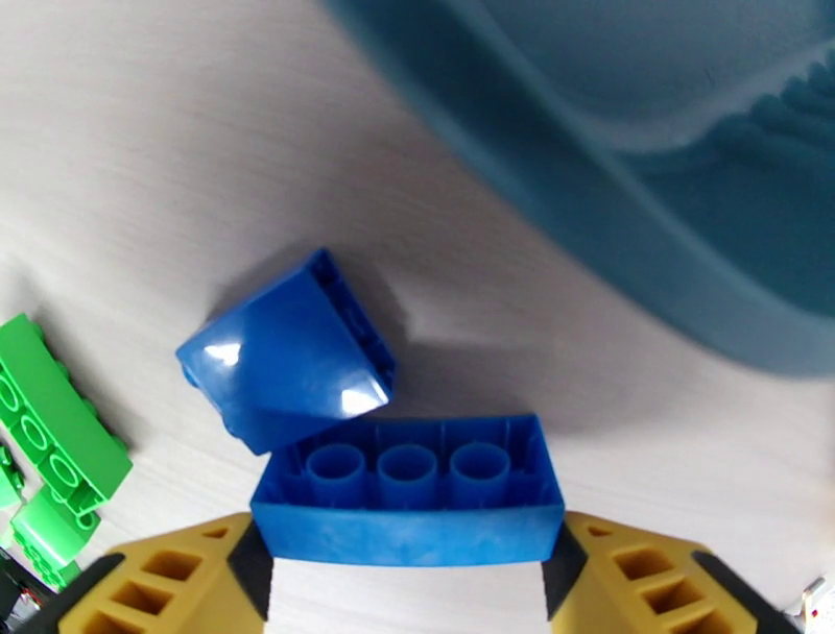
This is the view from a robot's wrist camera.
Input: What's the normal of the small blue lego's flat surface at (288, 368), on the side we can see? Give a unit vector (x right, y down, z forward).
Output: x=-0.01, y=0.34, z=-0.94
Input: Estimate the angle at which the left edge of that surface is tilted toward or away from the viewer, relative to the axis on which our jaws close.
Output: Away by 1 deg.
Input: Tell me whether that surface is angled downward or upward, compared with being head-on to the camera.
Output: Down.
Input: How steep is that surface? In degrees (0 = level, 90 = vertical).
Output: 4 deg.
